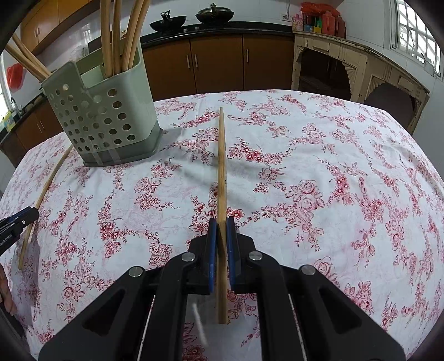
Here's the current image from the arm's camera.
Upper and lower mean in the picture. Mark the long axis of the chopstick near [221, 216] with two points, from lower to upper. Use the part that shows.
[221, 323] and [221, 107]

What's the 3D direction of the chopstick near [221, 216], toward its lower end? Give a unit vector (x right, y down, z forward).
x=0.00, y=0.77, z=-0.64

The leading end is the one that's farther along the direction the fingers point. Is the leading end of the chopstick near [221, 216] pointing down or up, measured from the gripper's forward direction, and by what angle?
Up by 35°.

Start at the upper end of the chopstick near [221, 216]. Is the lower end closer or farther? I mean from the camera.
Closer.

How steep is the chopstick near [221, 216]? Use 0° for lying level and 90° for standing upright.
0°.

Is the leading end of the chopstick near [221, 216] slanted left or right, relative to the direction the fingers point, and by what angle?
0°.

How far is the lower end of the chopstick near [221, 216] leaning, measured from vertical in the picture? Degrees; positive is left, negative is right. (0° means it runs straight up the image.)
0

